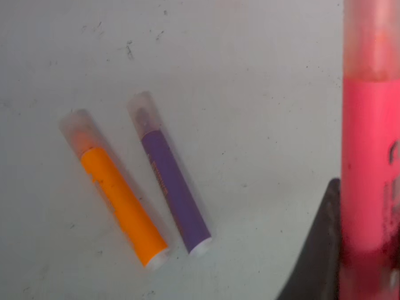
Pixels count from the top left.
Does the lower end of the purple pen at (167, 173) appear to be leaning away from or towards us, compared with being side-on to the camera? Towards.
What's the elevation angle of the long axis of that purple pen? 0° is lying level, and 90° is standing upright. 1 deg.
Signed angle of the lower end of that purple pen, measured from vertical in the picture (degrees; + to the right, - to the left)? 23
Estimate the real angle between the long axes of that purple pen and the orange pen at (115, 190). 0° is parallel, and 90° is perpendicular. 9 deg.
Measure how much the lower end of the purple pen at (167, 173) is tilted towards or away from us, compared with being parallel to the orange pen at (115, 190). 1 deg away.
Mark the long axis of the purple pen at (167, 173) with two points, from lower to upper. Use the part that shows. (201, 254) and (135, 95)
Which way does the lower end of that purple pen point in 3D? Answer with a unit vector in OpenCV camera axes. x=0.44, y=0.81, z=-0.39
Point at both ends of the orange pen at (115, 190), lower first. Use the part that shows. (160, 265) and (69, 115)
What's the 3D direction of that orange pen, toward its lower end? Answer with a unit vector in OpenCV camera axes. x=0.57, y=0.73, z=-0.38
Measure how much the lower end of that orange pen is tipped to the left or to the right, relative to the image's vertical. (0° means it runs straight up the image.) 31 deg right.
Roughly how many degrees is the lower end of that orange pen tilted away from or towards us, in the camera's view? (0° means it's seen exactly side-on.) 26 deg towards.
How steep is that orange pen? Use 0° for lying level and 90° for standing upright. 1 deg.
